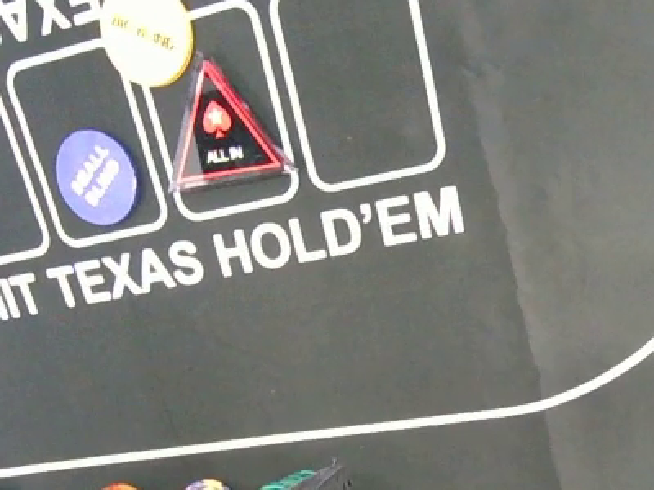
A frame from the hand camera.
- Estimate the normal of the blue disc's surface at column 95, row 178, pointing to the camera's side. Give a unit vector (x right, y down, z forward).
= [-0.46, 0.07, -0.88]
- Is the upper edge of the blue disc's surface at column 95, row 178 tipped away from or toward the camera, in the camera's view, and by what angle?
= toward by 2°
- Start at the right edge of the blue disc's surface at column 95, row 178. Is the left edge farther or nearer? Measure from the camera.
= farther
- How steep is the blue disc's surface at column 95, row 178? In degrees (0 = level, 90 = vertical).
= 1°
